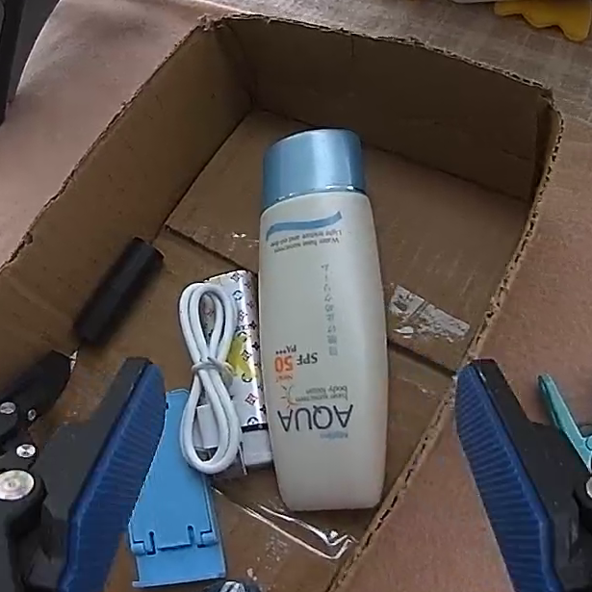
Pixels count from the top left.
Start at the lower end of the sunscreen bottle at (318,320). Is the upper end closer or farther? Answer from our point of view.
Farther
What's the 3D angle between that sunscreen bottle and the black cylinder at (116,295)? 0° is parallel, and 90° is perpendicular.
34 degrees
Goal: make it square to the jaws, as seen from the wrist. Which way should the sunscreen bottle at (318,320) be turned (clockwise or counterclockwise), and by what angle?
Turn it 3 degrees clockwise
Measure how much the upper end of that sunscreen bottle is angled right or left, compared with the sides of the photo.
3 degrees left
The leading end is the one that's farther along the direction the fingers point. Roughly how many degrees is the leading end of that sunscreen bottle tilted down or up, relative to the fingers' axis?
52 degrees up
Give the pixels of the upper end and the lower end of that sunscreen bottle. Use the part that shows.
(309,128) and (327,512)
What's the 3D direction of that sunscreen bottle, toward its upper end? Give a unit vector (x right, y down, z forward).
(-0.03, -0.96, 0.27)
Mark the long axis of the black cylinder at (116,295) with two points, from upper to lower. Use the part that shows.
(153,243) and (80,348)
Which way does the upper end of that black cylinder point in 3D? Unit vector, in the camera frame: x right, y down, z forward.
(0.53, -0.83, 0.19)
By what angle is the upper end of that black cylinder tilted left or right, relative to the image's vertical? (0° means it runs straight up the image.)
35 degrees right
